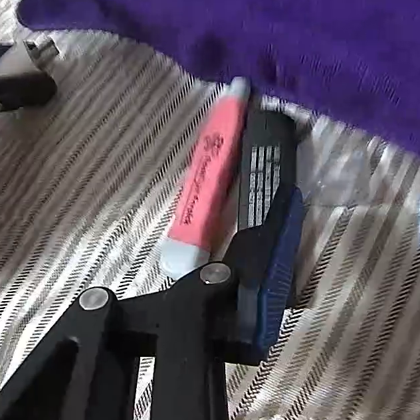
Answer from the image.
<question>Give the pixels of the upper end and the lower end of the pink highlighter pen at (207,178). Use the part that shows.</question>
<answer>(239,77) and (180,281)</answer>
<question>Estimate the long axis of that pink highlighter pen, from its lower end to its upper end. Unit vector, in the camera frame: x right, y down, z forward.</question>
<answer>[0.27, -0.93, 0.25]</answer>
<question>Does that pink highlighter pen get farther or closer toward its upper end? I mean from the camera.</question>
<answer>farther</answer>
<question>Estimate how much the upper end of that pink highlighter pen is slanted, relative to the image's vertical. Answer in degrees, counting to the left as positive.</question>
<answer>-16</answer>
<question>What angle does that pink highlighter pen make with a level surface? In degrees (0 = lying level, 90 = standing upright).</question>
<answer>1°</answer>
